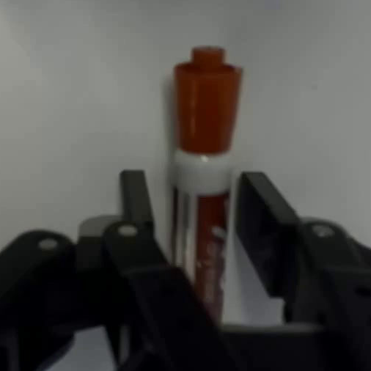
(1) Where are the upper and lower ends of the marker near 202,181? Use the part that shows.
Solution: 206,46 and 198,320
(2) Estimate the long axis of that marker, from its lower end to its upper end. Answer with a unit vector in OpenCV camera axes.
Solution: [0.02, -0.92, -0.38]
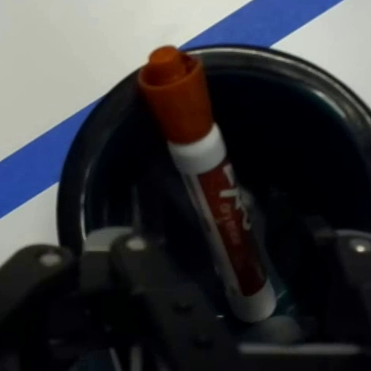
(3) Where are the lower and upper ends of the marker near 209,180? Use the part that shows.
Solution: 259,320 and 162,47
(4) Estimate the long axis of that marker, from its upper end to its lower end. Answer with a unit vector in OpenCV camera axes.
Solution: [0.28, 0.72, 0.63]
